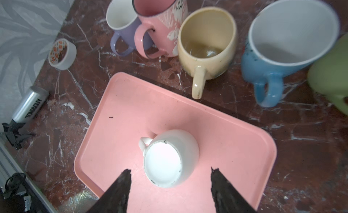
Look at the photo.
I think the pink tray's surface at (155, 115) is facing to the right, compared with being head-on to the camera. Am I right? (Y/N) N
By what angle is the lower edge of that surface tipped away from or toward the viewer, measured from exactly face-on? 7 deg toward
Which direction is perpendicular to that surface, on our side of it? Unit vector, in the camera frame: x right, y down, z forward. [-0.26, -0.17, -0.95]
